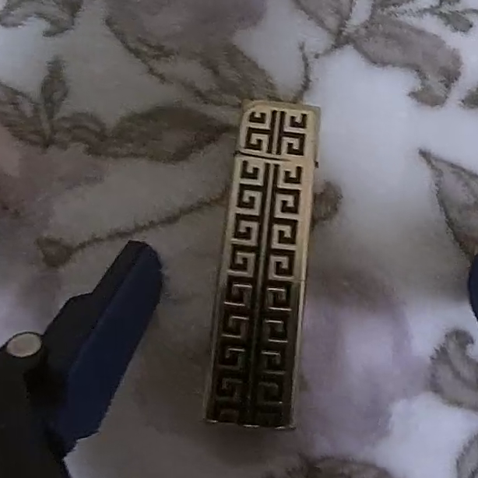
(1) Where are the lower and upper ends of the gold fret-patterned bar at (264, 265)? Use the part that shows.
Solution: (252, 426) and (280, 102)
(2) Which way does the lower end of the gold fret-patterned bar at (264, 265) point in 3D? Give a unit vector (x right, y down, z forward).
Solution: x=-0.11, y=0.98, z=-0.16
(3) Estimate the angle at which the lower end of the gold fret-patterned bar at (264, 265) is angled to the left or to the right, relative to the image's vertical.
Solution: 5° to the left
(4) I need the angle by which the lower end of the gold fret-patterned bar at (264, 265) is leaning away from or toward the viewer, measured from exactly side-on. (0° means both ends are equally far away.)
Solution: 7° toward the viewer
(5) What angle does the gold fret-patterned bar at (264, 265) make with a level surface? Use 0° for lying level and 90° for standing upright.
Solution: 1°
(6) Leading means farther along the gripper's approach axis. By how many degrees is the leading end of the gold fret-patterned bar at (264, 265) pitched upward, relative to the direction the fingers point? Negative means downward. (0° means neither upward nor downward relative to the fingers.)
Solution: 51
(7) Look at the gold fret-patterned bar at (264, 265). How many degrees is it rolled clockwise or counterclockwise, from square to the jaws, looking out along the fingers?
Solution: 5° clockwise
